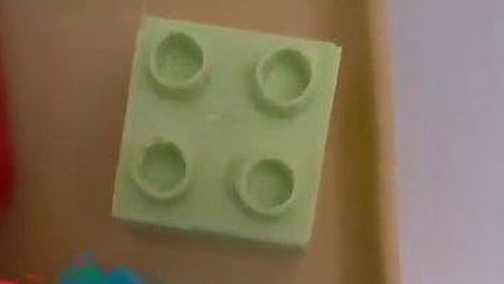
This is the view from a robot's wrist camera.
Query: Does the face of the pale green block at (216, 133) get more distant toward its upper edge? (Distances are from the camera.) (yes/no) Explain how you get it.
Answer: Normal (right, down, forward): [0.01, -0.29, -0.96]
Result: Yes
